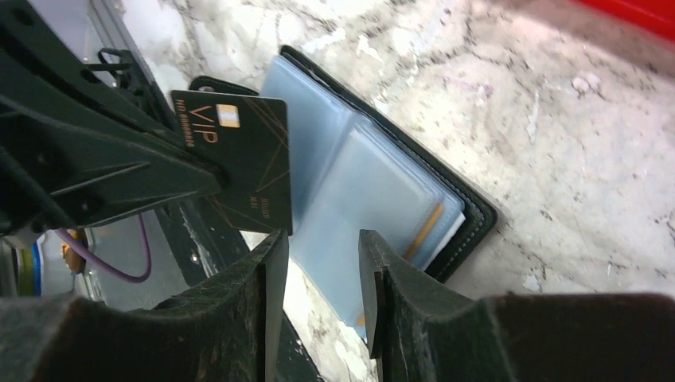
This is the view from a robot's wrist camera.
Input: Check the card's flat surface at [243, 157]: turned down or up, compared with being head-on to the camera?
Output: Down.
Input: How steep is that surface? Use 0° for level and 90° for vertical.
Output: 47°.
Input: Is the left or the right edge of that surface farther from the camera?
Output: Left.
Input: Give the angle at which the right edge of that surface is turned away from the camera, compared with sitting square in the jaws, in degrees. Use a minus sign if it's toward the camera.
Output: -6
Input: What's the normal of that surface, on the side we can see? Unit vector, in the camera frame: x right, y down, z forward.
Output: (-0.10, 0.63, -0.77)
